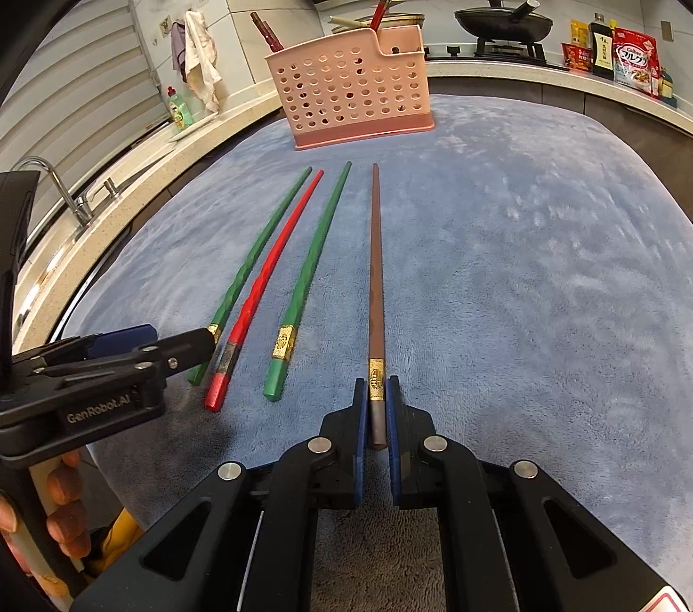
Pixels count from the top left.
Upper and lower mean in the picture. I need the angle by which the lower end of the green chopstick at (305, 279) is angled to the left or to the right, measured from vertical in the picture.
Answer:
18 degrees to the left
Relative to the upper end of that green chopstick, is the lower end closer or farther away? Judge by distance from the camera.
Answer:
closer
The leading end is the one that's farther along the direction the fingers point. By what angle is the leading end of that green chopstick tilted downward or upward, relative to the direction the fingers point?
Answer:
38 degrees upward
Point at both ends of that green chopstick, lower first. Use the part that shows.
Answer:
(270, 400) and (350, 161)
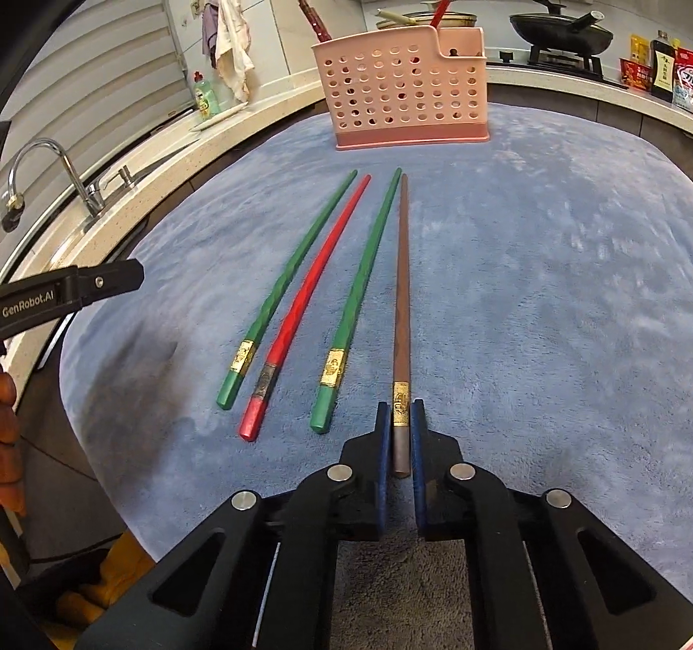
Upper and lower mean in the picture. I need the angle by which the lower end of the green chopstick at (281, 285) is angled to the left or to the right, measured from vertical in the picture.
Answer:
29 degrees to the left
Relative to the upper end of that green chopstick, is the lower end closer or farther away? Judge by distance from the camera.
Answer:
closer
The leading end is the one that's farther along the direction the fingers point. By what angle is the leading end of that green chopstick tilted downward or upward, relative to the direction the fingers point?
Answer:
41 degrees upward
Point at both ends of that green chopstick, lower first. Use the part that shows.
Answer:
(221, 408) and (356, 170)
